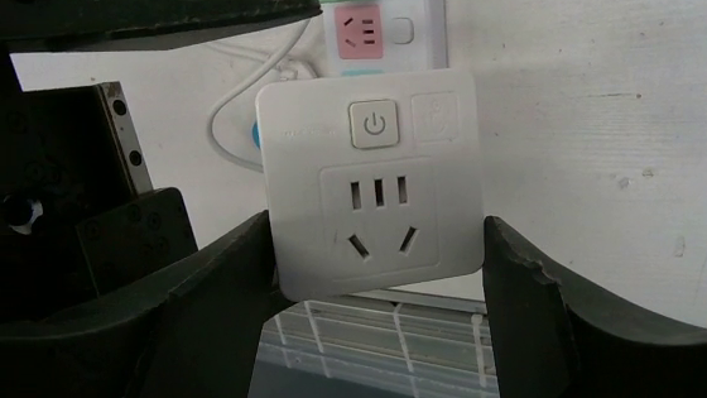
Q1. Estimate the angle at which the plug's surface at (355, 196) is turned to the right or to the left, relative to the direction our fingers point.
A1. right by 15°

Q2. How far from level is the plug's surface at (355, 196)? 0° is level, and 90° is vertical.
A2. 40°

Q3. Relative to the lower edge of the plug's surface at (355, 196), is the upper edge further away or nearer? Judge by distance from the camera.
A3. nearer

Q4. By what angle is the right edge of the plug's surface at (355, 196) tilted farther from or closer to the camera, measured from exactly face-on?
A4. farther by 6°

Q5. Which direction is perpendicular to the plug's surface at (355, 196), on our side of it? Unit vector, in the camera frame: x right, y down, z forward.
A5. (0.10, 0.19, -0.98)

